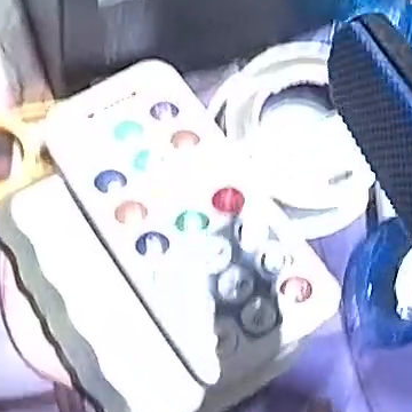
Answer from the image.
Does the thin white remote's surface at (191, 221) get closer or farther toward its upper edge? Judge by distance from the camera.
farther

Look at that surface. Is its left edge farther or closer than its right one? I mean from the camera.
closer

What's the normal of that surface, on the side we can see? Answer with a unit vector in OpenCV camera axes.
(0.16, -0.25, -0.96)

